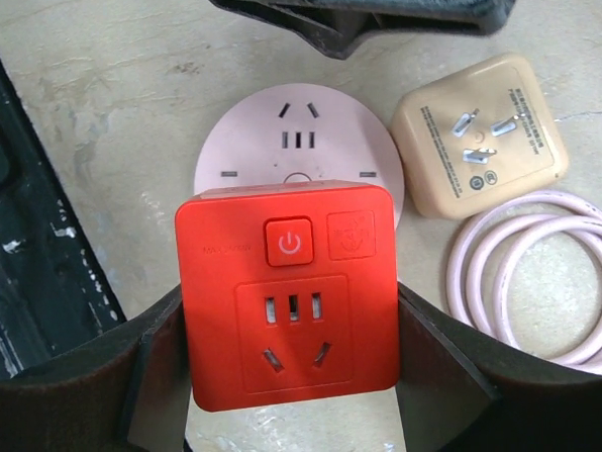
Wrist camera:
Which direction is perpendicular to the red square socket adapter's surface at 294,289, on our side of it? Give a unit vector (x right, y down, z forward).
x=0.02, y=-0.14, z=-0.99
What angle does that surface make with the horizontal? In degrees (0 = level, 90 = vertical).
9°.
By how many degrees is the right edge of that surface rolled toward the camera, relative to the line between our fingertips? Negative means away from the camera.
-1
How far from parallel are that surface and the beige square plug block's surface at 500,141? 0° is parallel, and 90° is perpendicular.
12°.
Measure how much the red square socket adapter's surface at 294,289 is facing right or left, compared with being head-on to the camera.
0°.
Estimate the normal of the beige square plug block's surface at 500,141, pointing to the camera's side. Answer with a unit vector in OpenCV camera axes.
x=-0.12, y=0.02, z=-0.99
